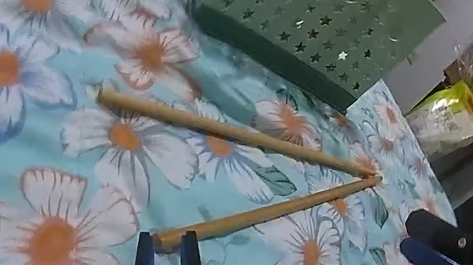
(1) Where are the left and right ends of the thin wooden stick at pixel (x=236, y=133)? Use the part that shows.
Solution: (x=97, y=95) and (x=373, y=175)
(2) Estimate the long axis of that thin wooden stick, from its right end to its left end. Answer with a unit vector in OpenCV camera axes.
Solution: x=-0.78, y=-0.22, z=-0.59
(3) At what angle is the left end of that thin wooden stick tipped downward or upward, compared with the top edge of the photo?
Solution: 16° upward
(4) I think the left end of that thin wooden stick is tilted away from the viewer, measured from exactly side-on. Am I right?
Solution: No
